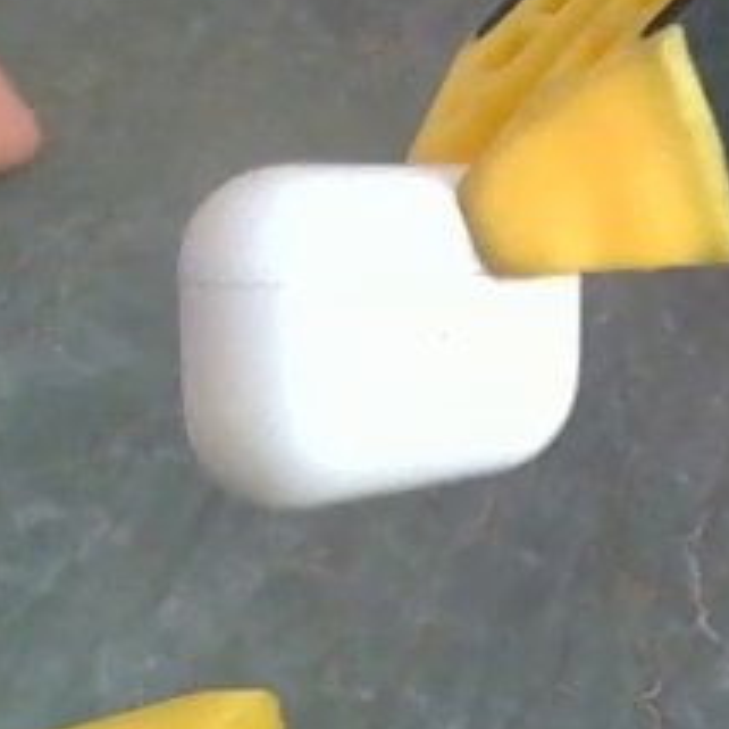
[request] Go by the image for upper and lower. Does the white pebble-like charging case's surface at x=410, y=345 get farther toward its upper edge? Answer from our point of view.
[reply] nope
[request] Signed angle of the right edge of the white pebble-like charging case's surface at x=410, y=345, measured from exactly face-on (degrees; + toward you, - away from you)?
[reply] -33
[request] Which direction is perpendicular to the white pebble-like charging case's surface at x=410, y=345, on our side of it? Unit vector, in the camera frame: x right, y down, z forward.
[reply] x=0.52, y=0.16, z=-0.84
